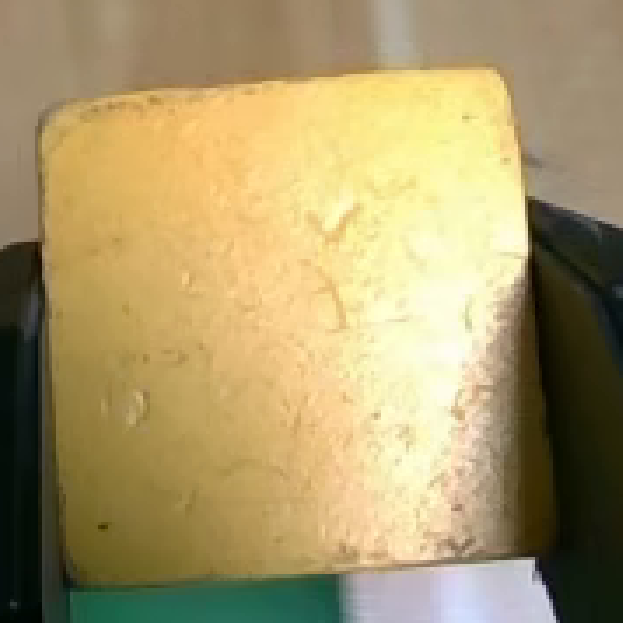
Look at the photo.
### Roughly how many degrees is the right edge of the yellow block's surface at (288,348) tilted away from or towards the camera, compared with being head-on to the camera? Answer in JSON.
{"direction": "away", "degrees": 3}

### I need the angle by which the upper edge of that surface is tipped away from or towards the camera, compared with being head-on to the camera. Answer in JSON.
{"direction": "away", "degrees": 8}

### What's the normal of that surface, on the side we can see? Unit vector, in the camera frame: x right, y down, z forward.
[0.06, -0.16, -0.98]

